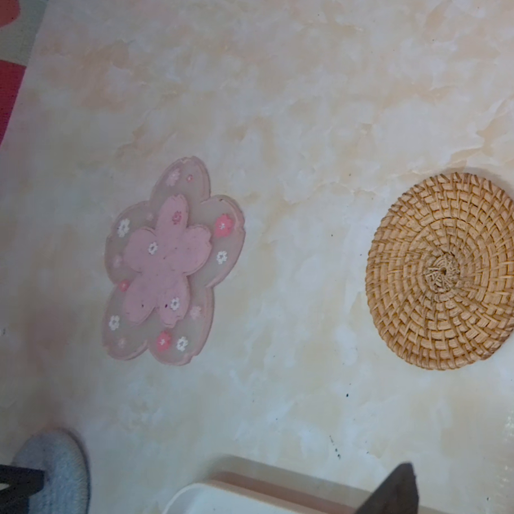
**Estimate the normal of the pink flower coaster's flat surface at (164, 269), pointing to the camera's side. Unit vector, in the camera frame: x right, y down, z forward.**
[-0.79, -0.20, -0.58]

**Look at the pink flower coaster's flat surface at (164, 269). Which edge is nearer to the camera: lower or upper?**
the lower edge

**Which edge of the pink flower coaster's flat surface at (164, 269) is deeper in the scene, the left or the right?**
the left edge

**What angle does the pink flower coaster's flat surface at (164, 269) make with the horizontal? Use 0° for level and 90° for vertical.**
0 deg

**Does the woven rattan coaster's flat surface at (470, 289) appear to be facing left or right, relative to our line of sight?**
left

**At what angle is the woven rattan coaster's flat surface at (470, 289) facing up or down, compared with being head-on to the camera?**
up by 8 deg

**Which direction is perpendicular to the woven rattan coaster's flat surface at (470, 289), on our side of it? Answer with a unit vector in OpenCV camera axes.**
[-0.79, -0.19, -0.58]

